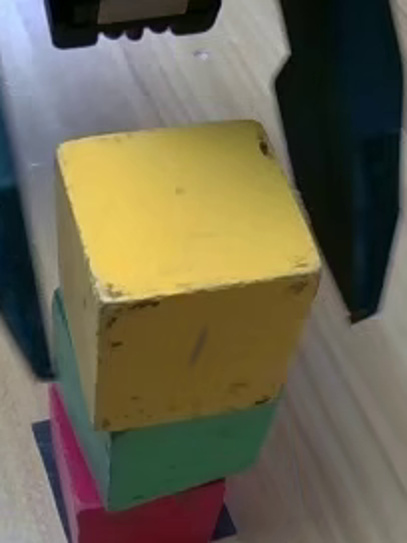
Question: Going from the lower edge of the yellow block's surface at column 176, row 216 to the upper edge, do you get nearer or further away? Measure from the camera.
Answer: further away

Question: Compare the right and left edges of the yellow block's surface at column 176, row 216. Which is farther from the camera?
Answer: right

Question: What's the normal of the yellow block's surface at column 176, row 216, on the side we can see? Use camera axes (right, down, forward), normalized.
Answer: x=0.14, y=-0.68, z=-0.72

